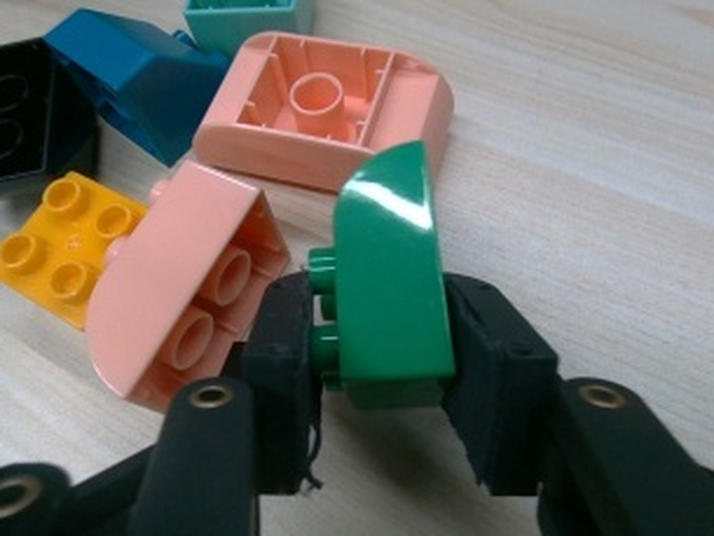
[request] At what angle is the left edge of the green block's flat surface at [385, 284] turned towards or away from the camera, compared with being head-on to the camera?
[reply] 1° away
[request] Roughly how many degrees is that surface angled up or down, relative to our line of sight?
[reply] 15° up
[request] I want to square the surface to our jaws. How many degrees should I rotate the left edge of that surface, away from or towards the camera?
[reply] turn it 7° towards the camera
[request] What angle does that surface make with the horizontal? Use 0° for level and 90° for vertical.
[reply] 8°
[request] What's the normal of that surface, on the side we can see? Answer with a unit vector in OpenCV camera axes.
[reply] (-0.07, -0.29, -0.95)
